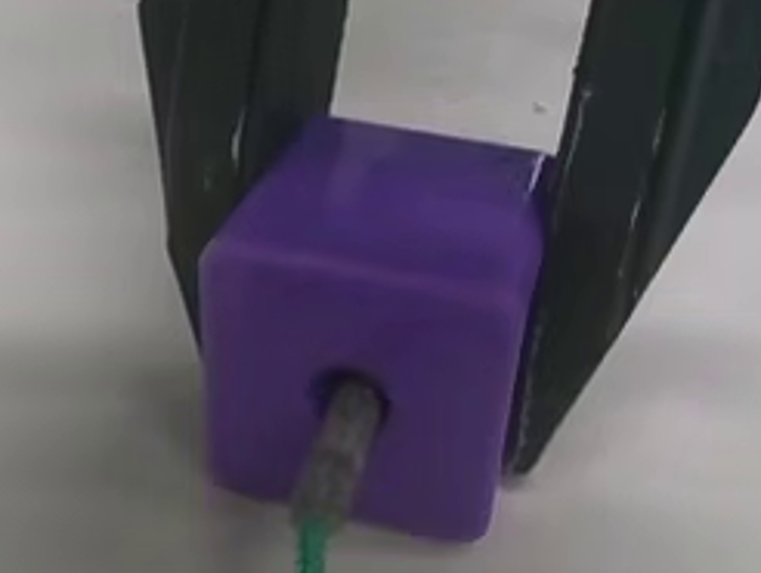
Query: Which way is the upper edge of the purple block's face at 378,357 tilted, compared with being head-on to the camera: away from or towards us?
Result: Towards
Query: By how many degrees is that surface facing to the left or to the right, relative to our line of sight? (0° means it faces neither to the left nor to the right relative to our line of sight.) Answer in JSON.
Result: {"direction": "left", "degrees": 13}
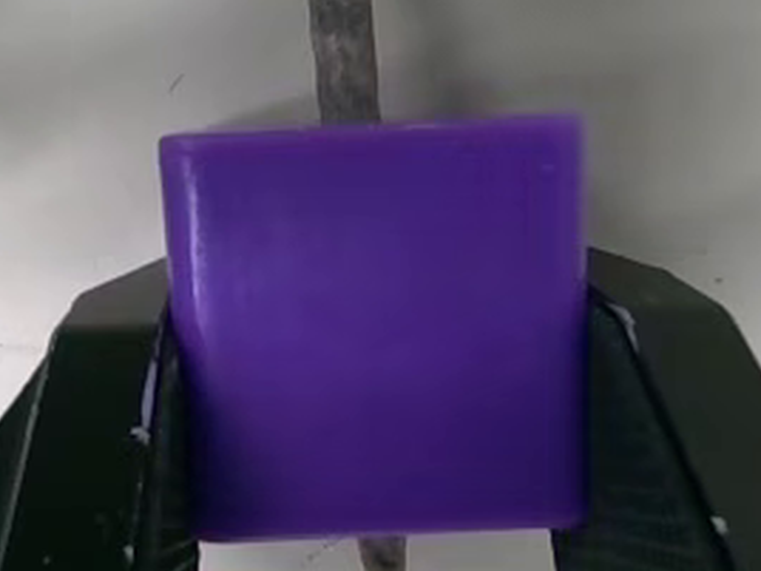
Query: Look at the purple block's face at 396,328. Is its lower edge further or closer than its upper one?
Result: Further
